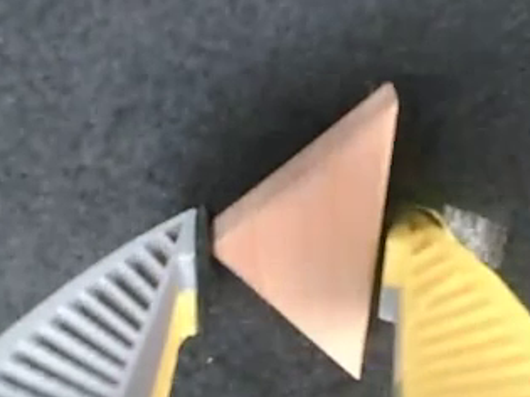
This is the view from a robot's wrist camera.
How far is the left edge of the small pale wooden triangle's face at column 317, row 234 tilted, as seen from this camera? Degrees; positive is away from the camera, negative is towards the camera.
0

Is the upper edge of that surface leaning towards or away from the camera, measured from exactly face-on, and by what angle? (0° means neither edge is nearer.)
34 degrees towards.

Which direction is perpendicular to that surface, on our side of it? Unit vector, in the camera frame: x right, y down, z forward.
(-0.05, 0.52, -0.85)

